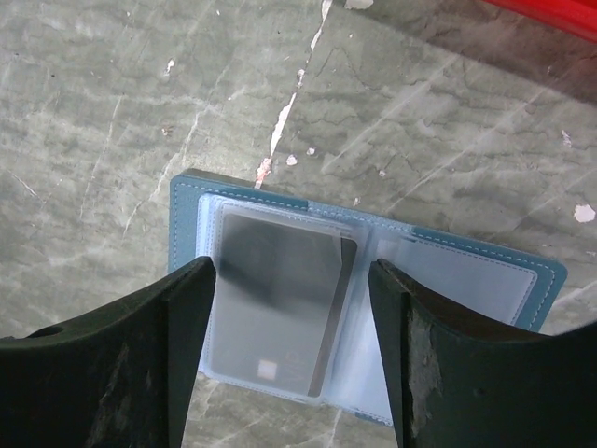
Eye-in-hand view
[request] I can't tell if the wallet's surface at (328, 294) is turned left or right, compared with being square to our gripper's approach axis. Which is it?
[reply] left
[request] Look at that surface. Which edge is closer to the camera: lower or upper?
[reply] the upper edge
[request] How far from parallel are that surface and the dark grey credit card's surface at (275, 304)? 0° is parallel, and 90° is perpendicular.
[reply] 1 deg
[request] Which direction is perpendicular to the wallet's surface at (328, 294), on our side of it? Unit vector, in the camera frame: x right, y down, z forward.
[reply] x=-0.16, y=0.38, z=-0.91
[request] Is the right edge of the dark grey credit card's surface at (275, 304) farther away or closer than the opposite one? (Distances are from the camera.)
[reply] closer
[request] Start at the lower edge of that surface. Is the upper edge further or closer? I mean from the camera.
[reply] closer
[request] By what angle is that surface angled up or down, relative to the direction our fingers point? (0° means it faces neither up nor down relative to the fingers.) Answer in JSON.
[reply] {"direction": "up", "degrees": 29}
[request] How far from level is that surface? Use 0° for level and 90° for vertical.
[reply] 3 deg
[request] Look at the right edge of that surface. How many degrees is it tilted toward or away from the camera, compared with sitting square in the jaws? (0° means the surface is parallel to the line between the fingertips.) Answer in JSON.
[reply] {"direction": "toward", "degrees": 7}
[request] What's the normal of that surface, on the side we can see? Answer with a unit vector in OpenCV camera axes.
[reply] x=-0.14, y=0.37, z=-0.92
